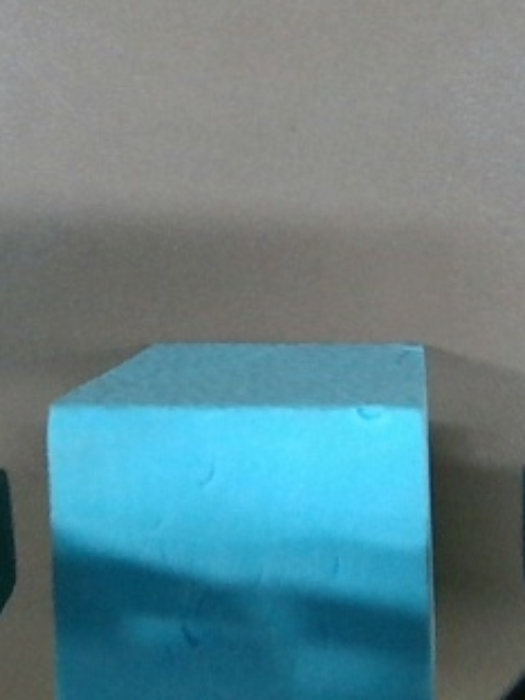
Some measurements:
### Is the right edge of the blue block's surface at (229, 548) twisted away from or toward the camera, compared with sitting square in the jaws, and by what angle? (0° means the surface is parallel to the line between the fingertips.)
Toward by 7 deg.

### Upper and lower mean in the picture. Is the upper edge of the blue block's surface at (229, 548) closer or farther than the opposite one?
Closer.

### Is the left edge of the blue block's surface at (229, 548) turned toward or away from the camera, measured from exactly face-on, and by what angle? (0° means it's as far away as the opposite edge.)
Away by 13 deg.

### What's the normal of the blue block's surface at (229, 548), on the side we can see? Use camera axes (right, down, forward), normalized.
(-0.19, 0.16, -0.97)

